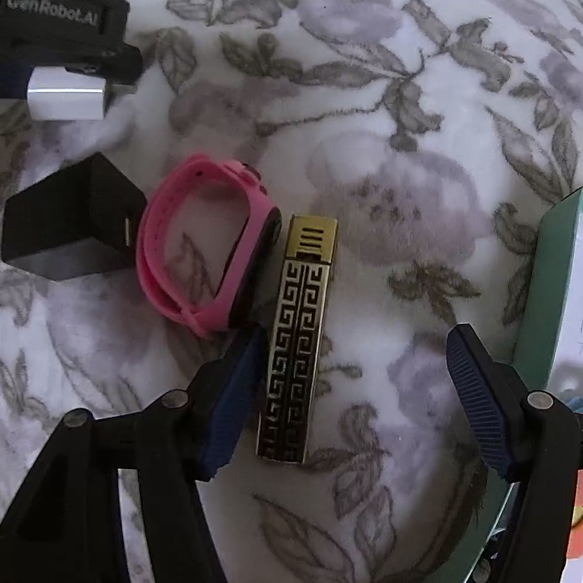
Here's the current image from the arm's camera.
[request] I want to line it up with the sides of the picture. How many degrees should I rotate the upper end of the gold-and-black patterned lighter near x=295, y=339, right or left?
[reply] turn it 8° left
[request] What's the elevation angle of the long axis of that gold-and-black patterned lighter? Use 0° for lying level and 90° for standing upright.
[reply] 4°
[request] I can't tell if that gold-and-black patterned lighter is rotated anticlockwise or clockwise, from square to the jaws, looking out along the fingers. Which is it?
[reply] clockwise
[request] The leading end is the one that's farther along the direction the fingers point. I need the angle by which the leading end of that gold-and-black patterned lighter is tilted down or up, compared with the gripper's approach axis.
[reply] 60° up
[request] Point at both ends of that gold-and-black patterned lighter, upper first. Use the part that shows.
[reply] x=315, y=215 and x=279, y=462
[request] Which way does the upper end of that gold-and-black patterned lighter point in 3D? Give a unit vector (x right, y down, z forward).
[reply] x=0.17, y=-0.98, z=0.08
